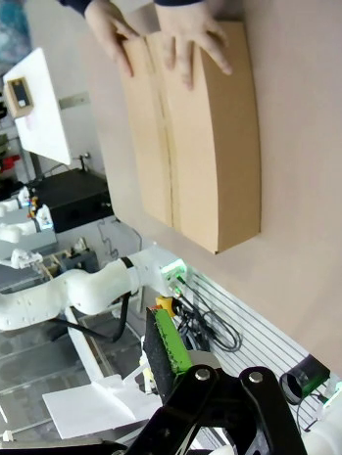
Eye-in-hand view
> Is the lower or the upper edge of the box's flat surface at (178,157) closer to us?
Upper.
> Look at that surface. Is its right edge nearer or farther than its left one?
Nearer.
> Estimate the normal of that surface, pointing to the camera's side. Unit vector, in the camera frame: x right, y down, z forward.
(-0.82, 0.30, -0.48)
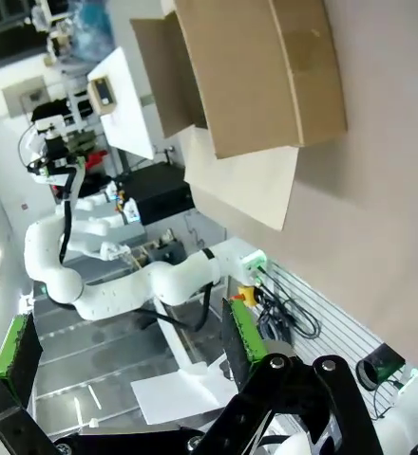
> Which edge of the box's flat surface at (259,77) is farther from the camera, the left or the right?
Right.
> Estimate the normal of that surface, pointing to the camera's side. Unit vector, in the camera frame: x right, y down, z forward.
(0.37, 0.39, -0.84)
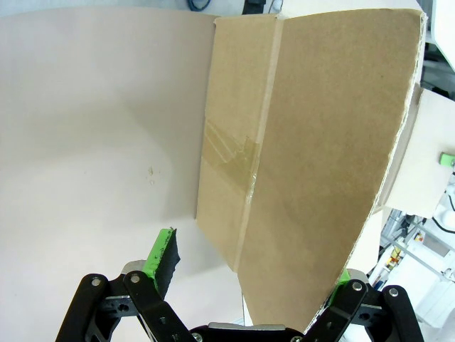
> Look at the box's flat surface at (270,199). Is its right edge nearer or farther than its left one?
Nearer.
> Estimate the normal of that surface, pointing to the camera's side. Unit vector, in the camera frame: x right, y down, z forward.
(-0.92, 0.00, -0.39)
